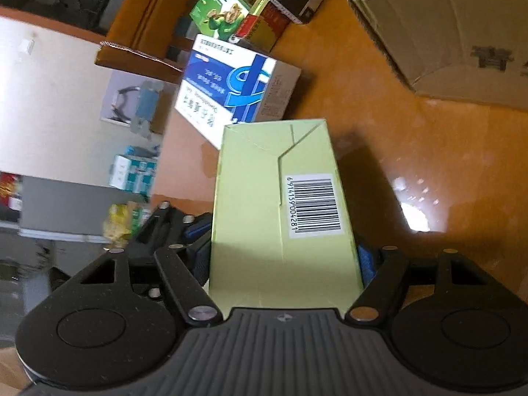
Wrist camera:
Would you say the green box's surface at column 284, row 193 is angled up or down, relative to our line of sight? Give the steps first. Normal (right, down, forward): [-0.12, -0.43, -0.90]
Result: up
